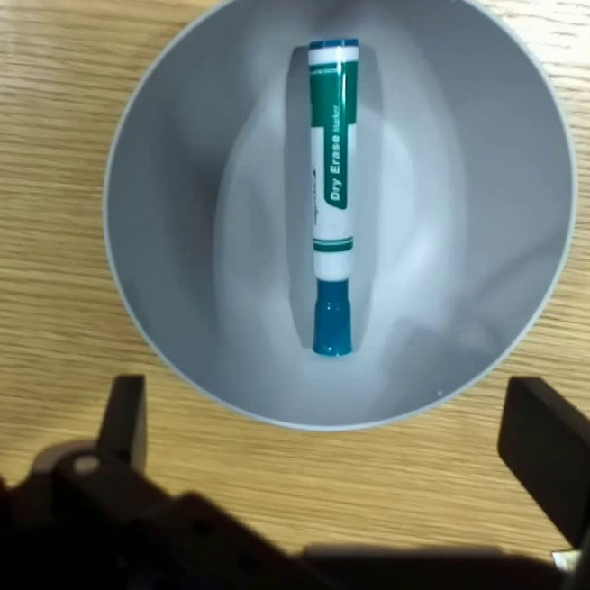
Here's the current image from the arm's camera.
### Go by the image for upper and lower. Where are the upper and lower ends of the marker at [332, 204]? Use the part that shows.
[332, 40] and [332, 356]

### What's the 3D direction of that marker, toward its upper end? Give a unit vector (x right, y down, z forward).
[-0.02, -0.95, -0.32]

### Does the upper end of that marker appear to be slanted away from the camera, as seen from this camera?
no

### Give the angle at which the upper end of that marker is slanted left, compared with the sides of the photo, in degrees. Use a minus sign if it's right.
0

